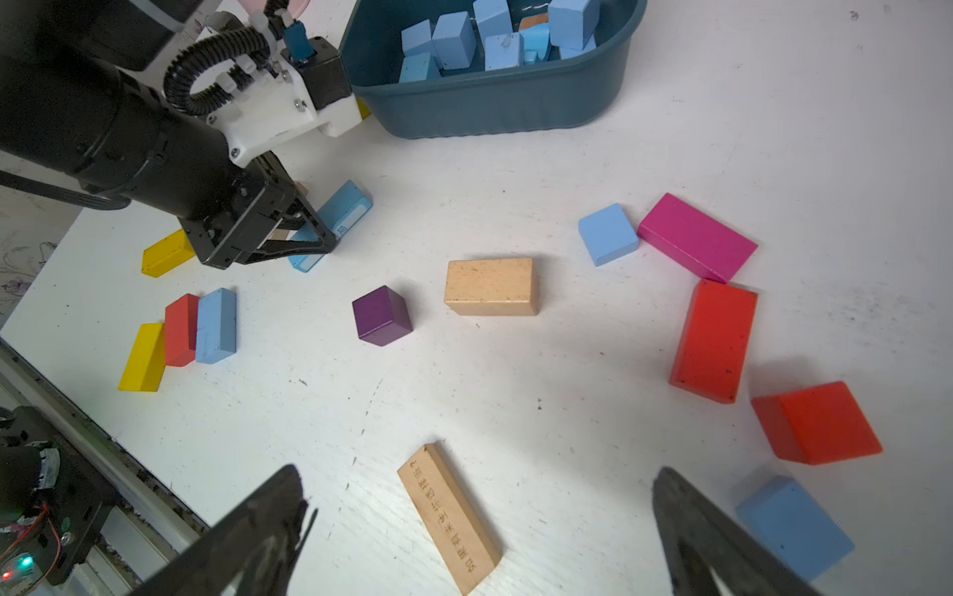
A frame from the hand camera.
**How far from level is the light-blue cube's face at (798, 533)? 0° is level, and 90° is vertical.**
3 degrees.

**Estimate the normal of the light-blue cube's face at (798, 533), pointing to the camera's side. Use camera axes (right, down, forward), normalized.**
x=-0.22, y=-0.31, z=-0.92

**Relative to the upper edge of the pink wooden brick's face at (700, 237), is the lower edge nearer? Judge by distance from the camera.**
Yes.

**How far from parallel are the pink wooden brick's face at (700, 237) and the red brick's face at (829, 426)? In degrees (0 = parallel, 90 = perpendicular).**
4 degrees.

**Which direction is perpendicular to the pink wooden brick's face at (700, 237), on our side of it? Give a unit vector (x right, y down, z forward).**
x=-0.28, y=-0.33, z=-0.90

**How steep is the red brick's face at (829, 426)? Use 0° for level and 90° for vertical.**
3 degrees.

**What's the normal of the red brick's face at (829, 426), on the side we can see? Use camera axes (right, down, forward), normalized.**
x=-0.28, y=-0.27, z=-0.92

